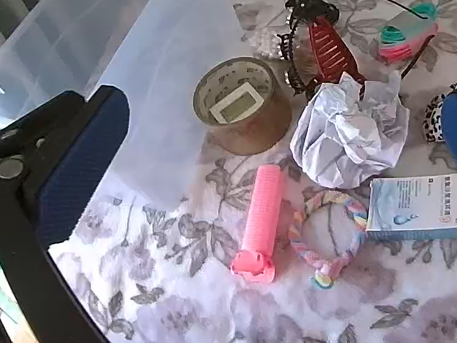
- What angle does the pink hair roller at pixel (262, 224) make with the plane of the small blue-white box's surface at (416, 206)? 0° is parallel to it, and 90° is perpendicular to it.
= 4 deg
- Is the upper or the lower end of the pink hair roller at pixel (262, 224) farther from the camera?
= upper
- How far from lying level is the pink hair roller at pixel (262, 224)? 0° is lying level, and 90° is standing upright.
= 1 deg
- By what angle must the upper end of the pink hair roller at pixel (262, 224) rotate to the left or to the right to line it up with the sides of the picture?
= turn it left by 11 deg
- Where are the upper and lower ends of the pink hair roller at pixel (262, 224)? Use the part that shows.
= (273, 164) and (250, 282)
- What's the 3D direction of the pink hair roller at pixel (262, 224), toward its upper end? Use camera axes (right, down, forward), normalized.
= (0.23, -0.91, 0.35)
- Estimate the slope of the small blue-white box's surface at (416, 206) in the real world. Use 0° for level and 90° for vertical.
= 3 deg
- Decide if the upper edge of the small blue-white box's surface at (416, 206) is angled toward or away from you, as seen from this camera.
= away
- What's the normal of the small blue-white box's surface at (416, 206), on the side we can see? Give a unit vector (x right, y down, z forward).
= (-0.38, -0.48, -0.79)
